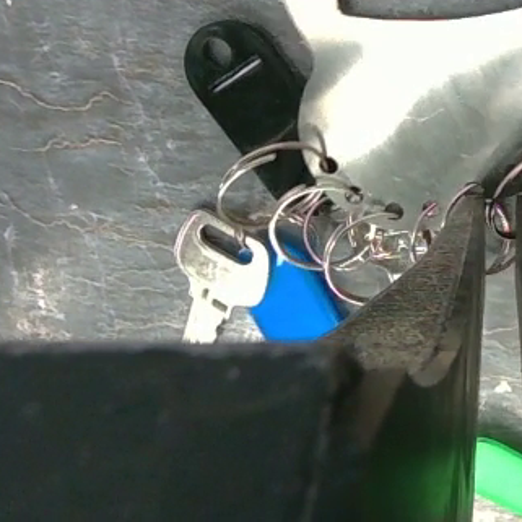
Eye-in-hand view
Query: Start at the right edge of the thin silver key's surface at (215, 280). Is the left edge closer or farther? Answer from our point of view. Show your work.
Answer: Normal (right, down, forward): (-0.46, 0.47, -0.75)
Result: Farther
